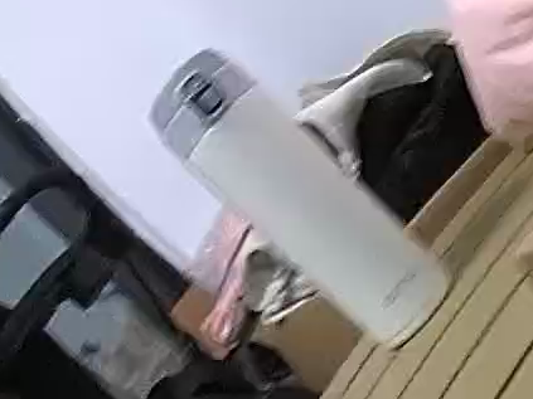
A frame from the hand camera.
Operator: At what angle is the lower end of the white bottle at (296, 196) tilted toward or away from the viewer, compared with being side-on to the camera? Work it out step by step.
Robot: Ends: lower (420, 323); upper (179, 68)
Axis, upper to lower (right, down, forward): (0.71, 0.70, 0.03)
Result: away from the viewer by 3 deg
